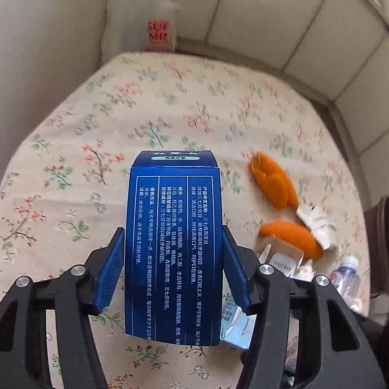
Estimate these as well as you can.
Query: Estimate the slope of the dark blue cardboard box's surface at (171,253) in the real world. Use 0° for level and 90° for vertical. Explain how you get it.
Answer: Normal (right, down, forward): [-0.02, -0.28, -0.96]
Up: [0.26, -0.36, -0.89]
Result: 17 degrees
